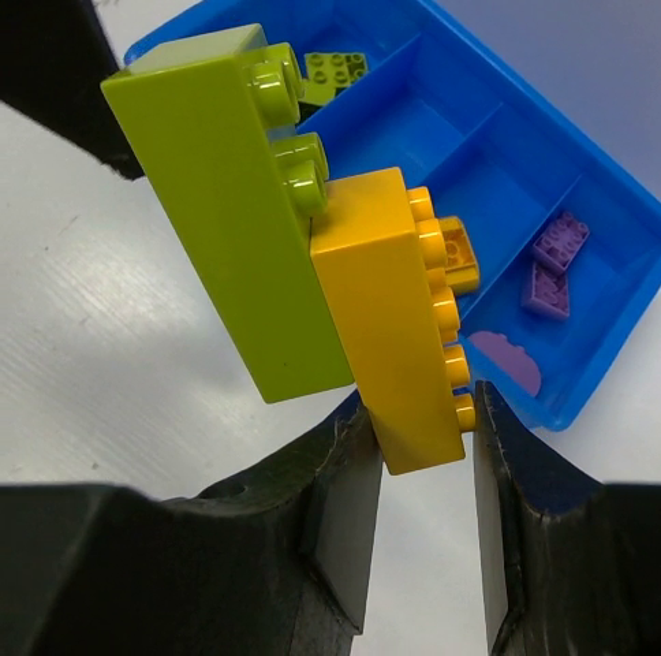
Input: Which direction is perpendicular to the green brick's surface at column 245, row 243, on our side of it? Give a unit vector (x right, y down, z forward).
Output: x=-0.01, y=0.58, z=-0.81
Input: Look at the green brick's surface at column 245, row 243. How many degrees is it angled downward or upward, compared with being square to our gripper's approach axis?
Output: 14 degrees upward
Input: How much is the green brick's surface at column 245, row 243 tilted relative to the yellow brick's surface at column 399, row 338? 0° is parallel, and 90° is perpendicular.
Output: 2 degrees
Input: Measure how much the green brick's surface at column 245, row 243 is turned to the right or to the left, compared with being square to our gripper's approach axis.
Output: 10 degrees to the right
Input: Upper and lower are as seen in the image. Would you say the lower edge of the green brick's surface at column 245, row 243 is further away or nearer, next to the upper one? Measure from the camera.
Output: further away
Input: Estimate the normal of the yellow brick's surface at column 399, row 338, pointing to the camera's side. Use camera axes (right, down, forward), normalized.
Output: x=0.02, y=0.60, z=-0.80
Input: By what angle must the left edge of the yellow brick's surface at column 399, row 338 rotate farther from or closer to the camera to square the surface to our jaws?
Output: turn it 12 degrees farther from the camera
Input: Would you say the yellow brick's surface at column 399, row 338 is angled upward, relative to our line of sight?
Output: nope
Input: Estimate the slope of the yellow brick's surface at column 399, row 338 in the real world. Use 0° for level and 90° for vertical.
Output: 52 degrees
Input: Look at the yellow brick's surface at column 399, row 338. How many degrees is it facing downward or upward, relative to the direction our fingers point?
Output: 13 degrees upward
